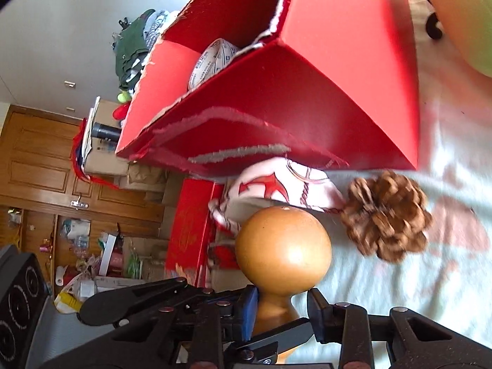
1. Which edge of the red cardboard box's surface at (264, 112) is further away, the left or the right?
Left
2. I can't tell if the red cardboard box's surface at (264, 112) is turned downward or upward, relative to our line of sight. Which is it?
Down
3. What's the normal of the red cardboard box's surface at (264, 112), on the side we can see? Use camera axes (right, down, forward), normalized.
(-0.18, 0.97, -0.18)
